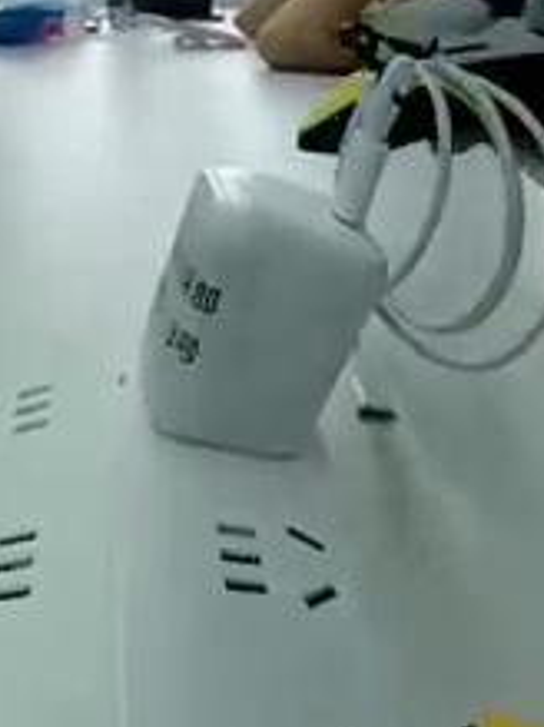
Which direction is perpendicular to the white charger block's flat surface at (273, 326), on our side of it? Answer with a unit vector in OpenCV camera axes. x=0.05, y=0.46, z=-0.88
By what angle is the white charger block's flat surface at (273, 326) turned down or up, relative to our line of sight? 25° down
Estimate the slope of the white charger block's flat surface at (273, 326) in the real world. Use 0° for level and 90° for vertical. 84°
